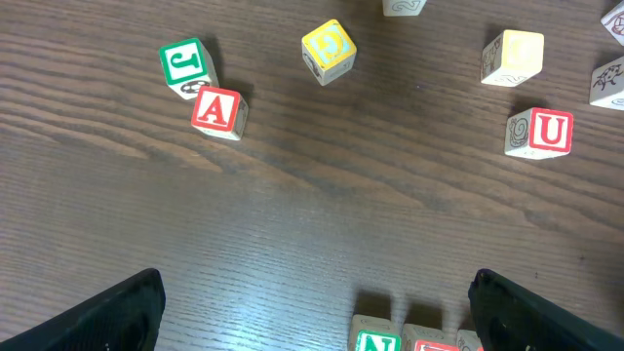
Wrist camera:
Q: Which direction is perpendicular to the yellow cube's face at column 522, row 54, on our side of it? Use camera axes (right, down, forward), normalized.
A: (-0.01, -0.06, -1.00)
